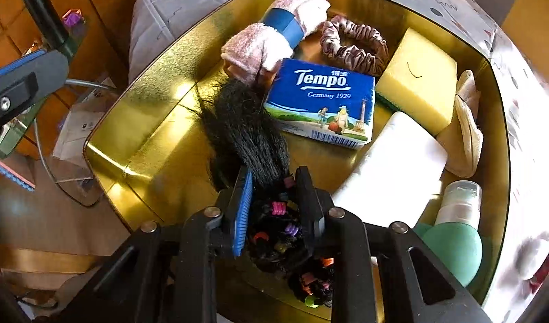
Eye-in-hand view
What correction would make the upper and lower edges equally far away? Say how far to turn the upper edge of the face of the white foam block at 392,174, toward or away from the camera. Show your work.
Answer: Normal (right, down, forward): (-0.03, -0.31, -0.95)
Result: turn it toward the camera by 17 deg
